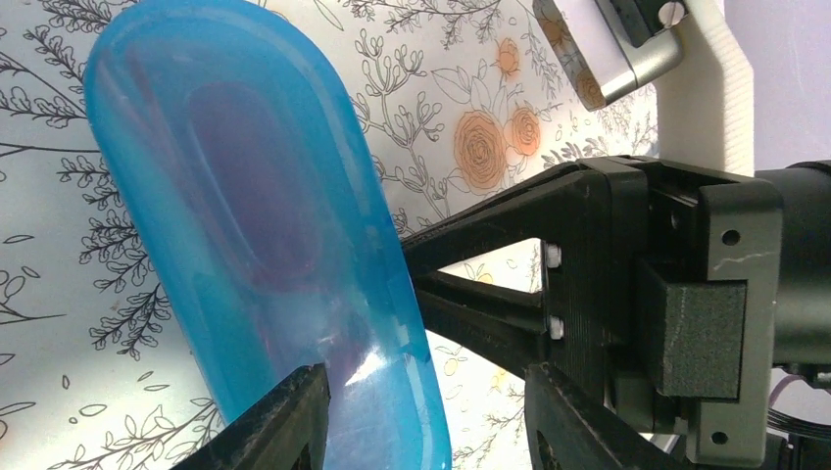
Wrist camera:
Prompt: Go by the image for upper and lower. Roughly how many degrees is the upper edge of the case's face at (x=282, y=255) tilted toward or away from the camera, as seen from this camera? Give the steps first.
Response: Normal (right, down, forward): (0.35, 0.09, -0.93)
Result: toward by 8 degrees

